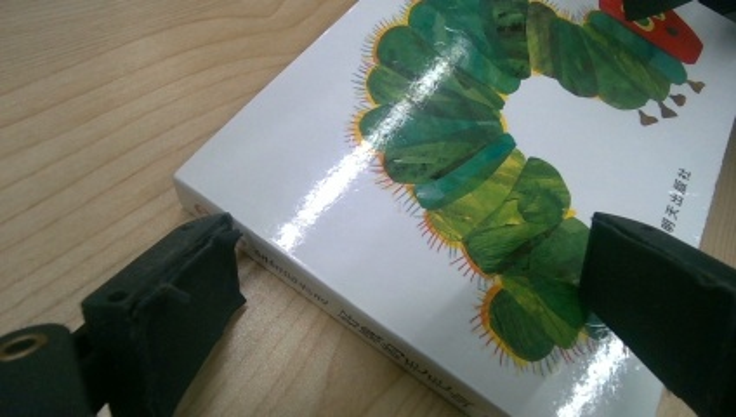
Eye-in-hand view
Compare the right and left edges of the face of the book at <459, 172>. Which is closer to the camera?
The left edge.
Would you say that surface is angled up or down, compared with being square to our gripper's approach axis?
Up.
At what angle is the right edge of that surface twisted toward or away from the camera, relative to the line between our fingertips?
Away from the camera by 9 degrees.
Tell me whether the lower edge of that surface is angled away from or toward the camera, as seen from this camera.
Toward the camera.
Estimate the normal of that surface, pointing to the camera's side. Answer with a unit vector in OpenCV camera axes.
(0.15, -0.36, -0.92)
